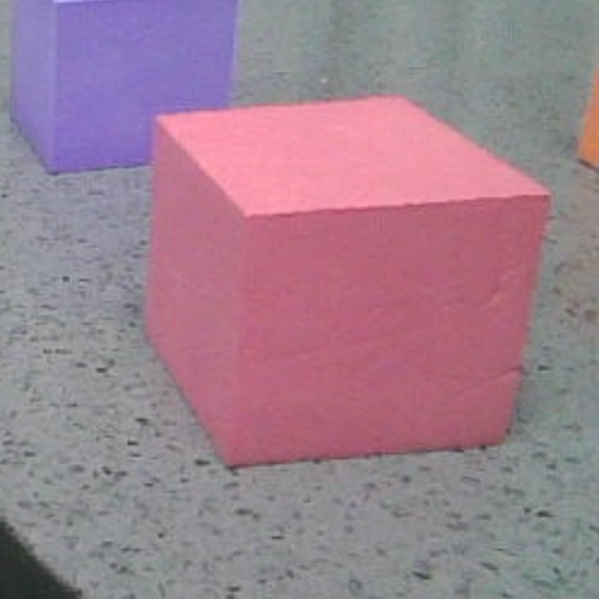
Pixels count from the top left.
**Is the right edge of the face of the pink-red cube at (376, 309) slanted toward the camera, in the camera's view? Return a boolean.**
false

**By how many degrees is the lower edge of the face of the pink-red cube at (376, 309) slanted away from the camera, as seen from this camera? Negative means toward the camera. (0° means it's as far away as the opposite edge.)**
30

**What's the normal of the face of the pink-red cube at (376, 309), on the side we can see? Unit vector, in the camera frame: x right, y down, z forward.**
(0.36, 0.46, -0.81)

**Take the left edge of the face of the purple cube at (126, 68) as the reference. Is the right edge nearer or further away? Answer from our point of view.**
further away

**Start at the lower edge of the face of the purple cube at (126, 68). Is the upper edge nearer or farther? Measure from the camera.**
nearer

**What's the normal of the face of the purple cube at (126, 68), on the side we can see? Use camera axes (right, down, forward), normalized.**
(0.40, 0.47, -0.78)

